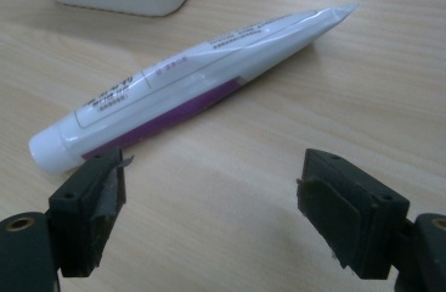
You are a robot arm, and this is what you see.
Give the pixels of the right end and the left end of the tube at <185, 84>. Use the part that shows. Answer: <355, 2> and <34, 159>
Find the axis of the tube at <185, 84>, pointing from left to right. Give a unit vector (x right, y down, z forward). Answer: [0.89, -0.44, 0.13]
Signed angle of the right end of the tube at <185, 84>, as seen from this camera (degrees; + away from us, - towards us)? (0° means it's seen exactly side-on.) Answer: 8
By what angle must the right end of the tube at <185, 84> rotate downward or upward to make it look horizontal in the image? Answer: turn it 26 degrees downward
